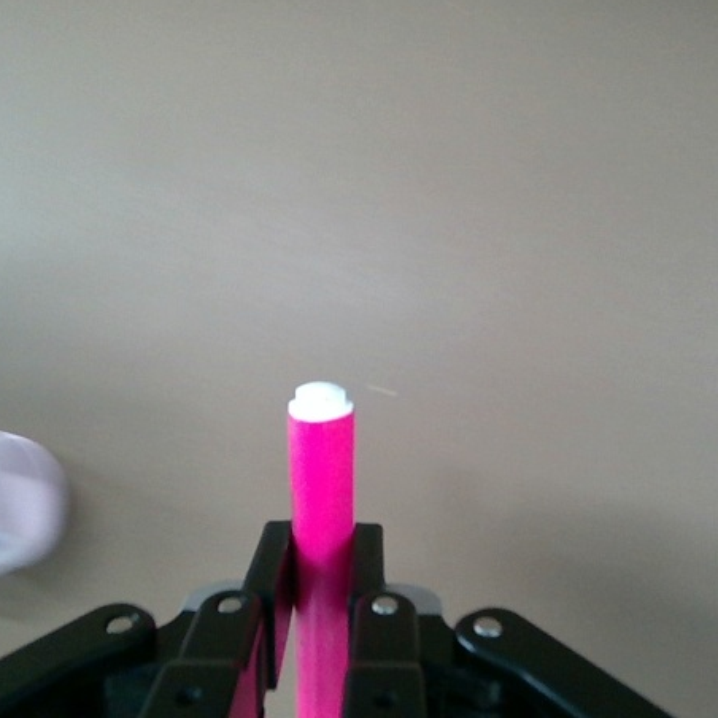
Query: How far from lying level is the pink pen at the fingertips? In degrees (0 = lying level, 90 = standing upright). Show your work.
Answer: Ends: lower column 323, row 717; upper column 322, row 381
Axis, upper to lower (right, down, forward): [-0.01, 0.96, 0.28]
Up: [-0.21, -0.03, -0.98]
Result: 17 degrees
